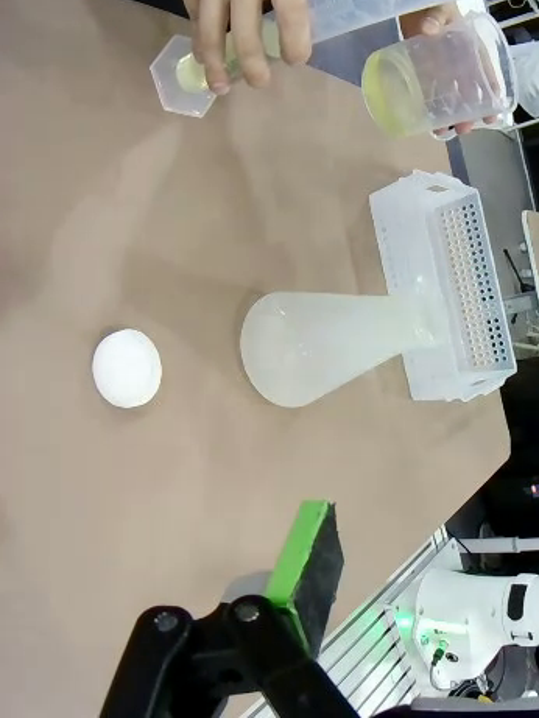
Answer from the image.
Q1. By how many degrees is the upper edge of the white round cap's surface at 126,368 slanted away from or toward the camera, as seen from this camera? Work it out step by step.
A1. Normal (right, down, forward): [0.71, -0.13, -0.69]
Result: Away from the camera by 8°

